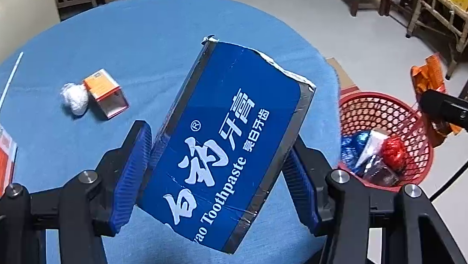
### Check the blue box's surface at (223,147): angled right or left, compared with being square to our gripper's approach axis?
left

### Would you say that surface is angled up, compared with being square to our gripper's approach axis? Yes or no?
yes

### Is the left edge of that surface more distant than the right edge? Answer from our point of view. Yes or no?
yes

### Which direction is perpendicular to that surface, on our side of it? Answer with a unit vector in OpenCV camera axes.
[-0.17, -0.06, -0.98]

